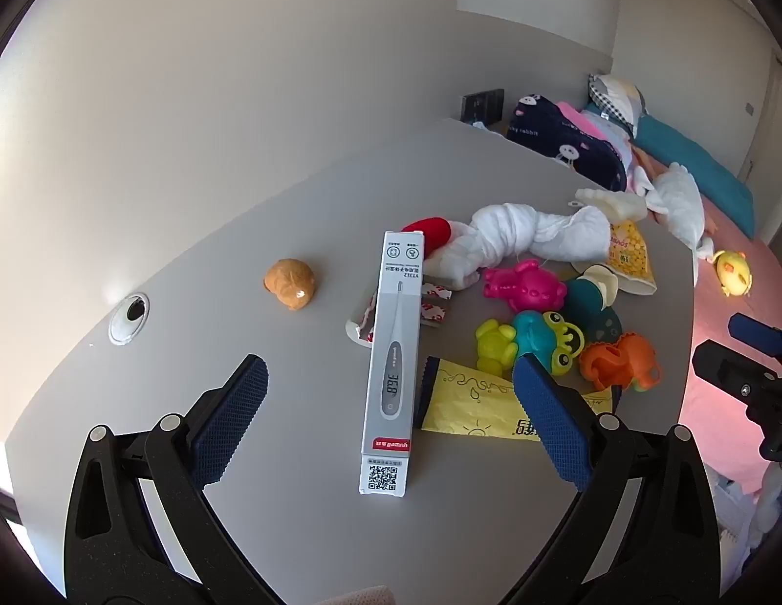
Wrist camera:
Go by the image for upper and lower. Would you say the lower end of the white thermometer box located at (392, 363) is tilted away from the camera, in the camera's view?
No.
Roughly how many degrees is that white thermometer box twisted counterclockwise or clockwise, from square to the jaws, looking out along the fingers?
Clockwise by 6°.
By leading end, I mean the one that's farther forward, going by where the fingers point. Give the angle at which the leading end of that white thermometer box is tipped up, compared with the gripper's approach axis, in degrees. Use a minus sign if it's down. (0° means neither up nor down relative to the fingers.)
51
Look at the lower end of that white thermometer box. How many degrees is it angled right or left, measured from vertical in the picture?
Left by 5°.
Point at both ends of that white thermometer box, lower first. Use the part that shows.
(380, 495) and (403, 230)
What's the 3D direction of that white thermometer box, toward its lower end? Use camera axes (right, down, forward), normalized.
x=-0.09, y=0.94, z=-0.33
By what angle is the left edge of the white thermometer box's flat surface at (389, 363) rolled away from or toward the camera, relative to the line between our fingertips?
Away by 2°.
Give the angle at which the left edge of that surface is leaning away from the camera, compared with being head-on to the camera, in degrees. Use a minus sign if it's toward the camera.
1
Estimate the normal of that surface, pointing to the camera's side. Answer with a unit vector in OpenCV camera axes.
x=-0.01, y=-0.33, z=-0.95
